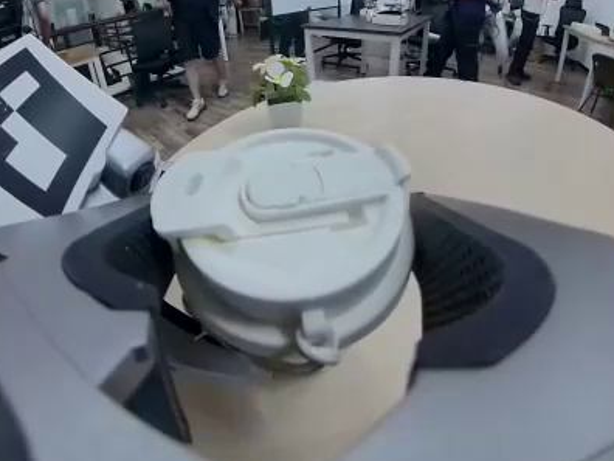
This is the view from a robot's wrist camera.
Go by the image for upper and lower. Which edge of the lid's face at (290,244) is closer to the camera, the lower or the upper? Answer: The lower edge.
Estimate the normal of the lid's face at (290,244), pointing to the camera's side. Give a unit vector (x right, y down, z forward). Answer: [0.02, -0.27, -0.96]
